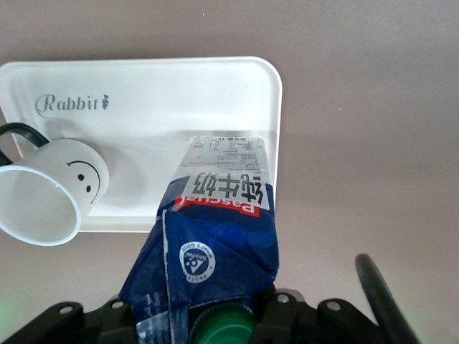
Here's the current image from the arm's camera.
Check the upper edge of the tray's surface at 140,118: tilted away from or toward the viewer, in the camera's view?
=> toward
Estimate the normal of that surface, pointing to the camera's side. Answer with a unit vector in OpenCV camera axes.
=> [-0.03, 0.45, -0.89]
